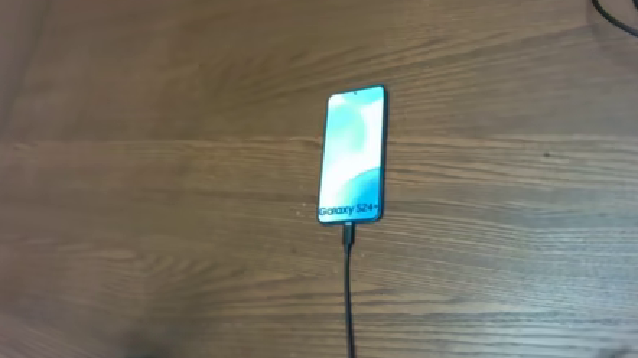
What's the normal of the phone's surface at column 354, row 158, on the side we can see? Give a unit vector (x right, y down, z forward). (-0.51, -0.34, -0.79)
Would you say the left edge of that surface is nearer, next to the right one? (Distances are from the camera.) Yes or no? no
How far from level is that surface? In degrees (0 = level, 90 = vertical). 1°
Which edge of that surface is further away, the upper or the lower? upper
